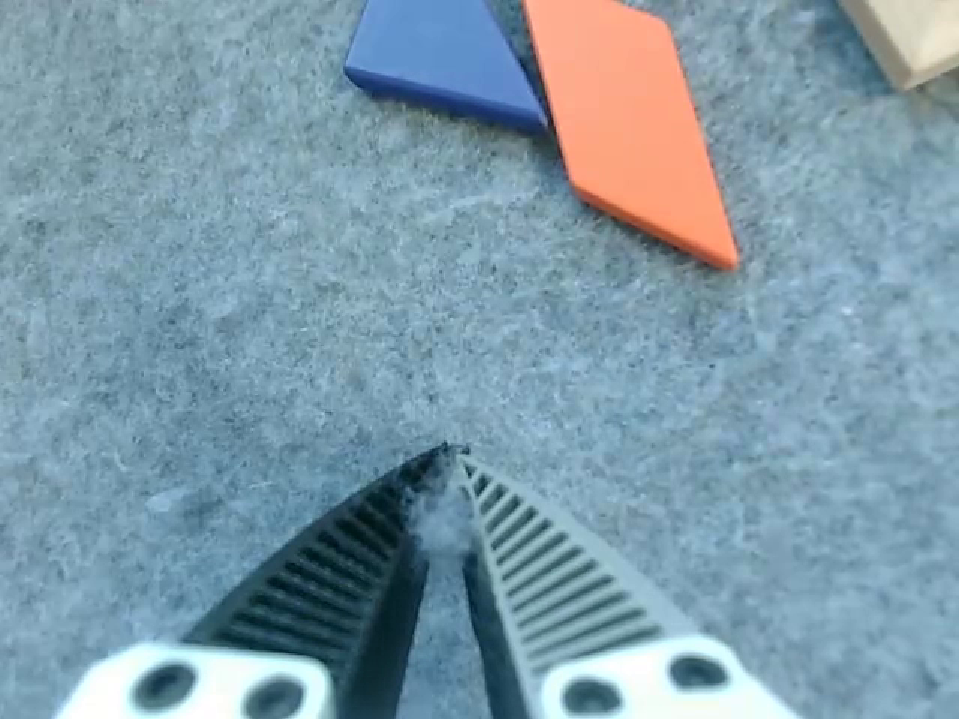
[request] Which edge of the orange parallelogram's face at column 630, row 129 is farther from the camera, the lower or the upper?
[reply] upper
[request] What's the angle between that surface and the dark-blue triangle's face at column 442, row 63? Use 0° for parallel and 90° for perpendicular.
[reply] 2°
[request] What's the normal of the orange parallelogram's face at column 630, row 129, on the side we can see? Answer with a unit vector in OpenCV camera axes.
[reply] [-0.25, -0.07, -0.97]
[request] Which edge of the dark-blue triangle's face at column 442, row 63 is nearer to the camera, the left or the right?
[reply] right
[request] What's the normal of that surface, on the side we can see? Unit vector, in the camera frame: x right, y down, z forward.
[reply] [-0.27, -0.05, -0.96]
